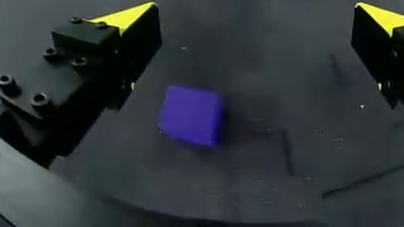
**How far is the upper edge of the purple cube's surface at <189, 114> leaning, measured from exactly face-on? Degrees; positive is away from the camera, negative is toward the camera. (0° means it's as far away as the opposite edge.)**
15

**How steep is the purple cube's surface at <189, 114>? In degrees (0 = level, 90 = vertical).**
2 degrees

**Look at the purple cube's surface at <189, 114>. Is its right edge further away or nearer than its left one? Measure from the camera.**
nearer

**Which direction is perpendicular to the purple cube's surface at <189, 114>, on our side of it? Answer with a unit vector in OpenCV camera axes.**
[-0.14, -0.26, -0.95]

